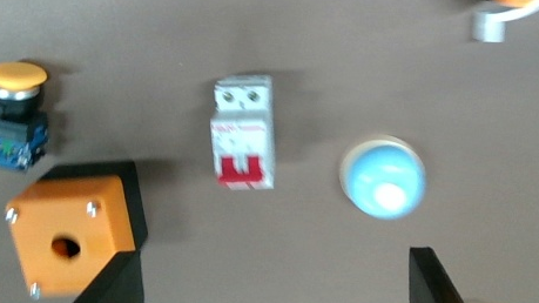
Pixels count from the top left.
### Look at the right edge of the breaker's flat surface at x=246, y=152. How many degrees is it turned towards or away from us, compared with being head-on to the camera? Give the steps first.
Normal (right, down, forward): (-0.01, 0.24, -0.97)
Result: 4° towards

